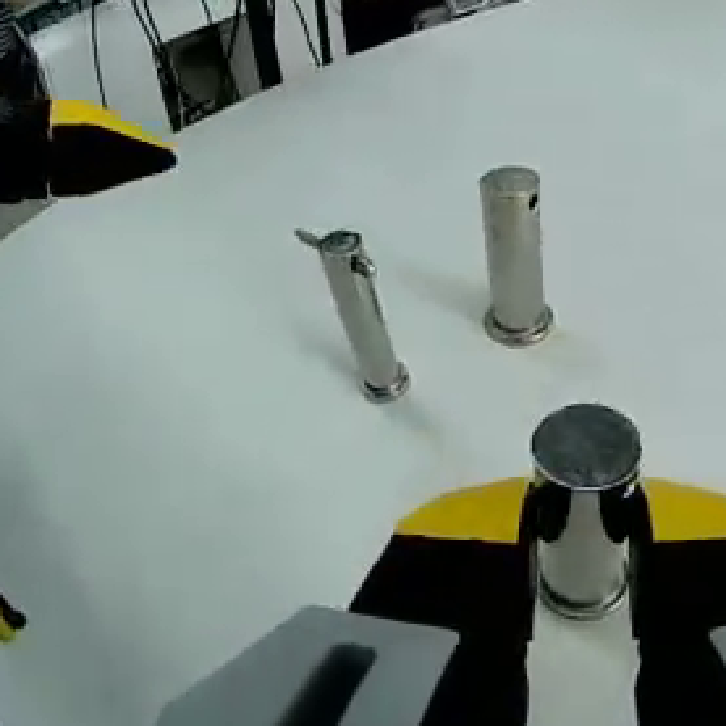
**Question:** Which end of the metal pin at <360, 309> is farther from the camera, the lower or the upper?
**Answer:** the lower end

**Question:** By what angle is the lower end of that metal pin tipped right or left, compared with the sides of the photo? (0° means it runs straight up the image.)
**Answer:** right by 18°

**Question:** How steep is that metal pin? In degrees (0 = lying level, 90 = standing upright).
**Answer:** 88°

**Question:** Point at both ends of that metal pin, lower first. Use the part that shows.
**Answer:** <391, 398> and <332, 218>

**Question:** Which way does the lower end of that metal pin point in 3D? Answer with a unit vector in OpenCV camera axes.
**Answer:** x=0.25, y=0.68, z=0.69

